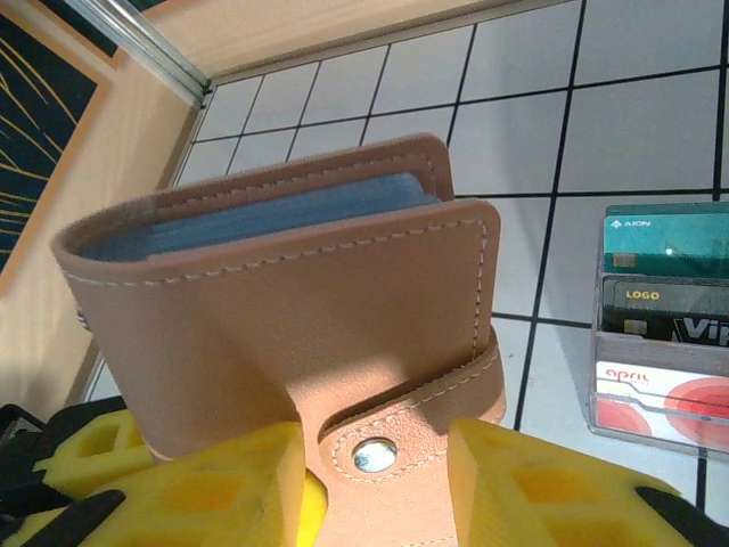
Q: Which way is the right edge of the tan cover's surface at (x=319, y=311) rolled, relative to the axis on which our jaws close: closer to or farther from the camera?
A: Farther from the camera
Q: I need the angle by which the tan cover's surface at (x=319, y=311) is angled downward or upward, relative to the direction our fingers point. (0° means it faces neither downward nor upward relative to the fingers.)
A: Downward by 6°
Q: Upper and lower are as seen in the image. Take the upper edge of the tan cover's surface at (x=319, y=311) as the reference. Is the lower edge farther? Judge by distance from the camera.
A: Yes
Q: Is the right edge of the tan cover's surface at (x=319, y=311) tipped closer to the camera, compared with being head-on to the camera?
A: No
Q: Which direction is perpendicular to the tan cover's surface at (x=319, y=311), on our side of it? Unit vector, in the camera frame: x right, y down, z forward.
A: (0.22, 0.50, -0.83)
